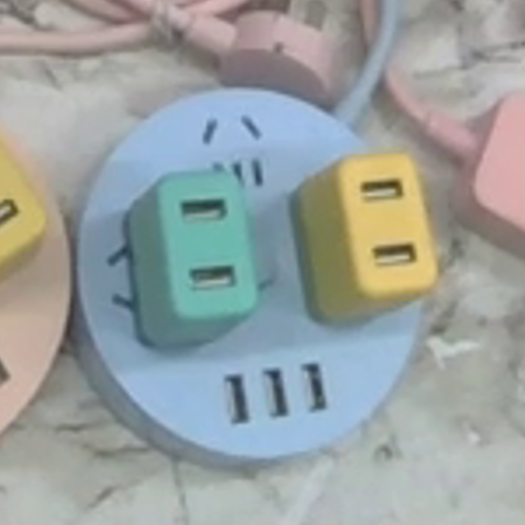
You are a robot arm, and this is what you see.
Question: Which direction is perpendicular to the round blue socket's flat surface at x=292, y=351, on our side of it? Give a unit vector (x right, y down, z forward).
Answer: [0.28, -0.18, -0.94]

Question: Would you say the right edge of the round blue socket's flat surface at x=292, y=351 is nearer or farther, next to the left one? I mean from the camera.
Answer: Farther.

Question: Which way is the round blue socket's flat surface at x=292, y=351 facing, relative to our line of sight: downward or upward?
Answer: Upward.

